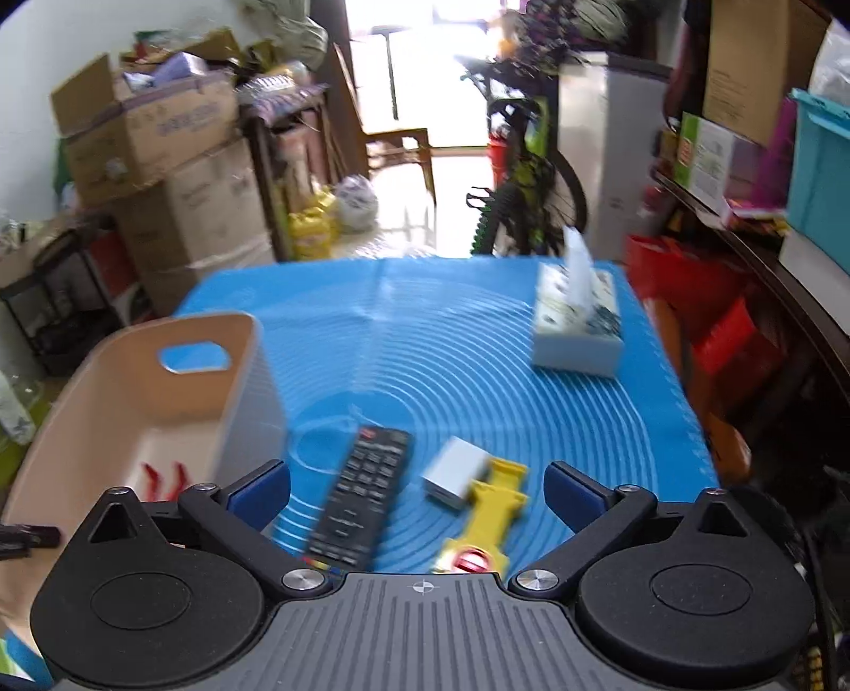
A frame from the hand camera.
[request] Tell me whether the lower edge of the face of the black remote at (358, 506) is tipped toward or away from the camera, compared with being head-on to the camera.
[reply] Toward the camera.
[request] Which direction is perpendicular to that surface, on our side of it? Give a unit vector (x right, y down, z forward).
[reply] (-0.05, -0.81, -0.59)
